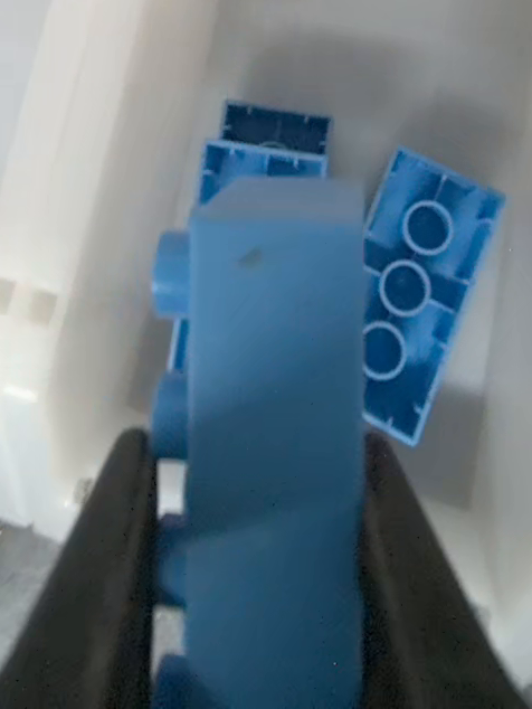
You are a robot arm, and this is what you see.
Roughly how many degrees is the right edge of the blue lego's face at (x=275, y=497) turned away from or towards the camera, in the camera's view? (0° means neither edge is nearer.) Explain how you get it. Normal (right, down, forward): (0.05, 0.25, -0.97)
Result: Away from the camera by 4 deg
